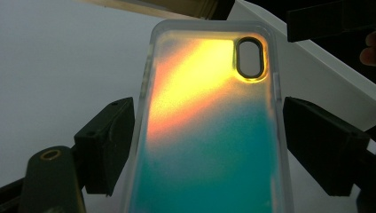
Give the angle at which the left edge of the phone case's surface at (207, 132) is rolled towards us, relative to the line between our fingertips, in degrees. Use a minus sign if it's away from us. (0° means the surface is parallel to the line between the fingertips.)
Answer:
-5
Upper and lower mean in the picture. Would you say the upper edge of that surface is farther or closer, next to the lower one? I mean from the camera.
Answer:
farther
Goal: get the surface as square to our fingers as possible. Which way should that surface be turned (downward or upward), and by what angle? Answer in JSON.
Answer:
{"turn": "down", "degrees": 36}
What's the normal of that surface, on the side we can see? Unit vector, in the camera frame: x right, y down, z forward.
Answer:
x=-0.09, y=-0.32, z=-0.94
